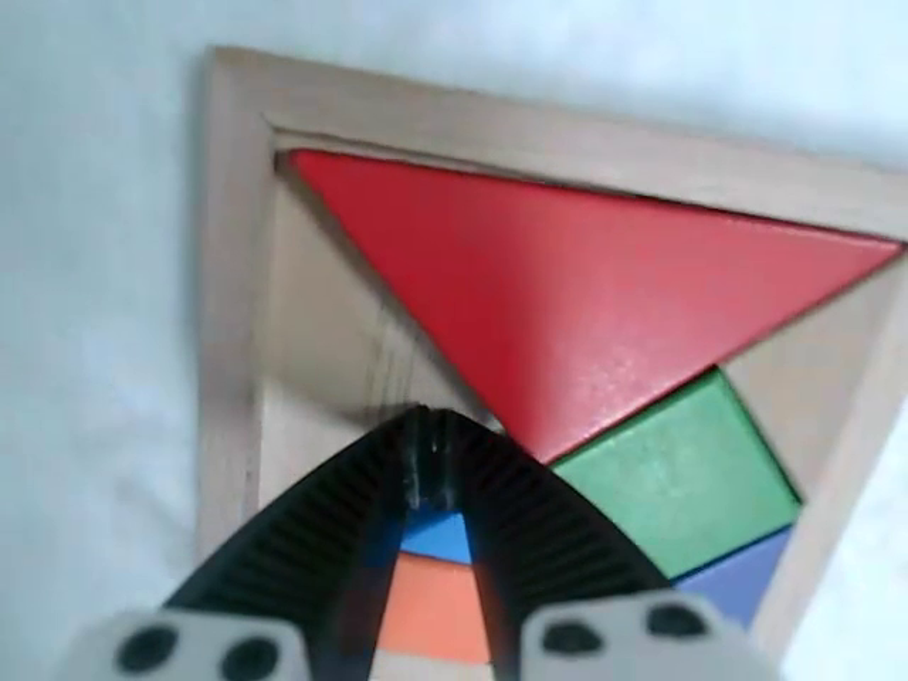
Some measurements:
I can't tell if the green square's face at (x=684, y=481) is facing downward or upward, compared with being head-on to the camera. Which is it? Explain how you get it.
Normal (right, down, forward): x=-0.03, y=0.38, z=-0.93
Result: down
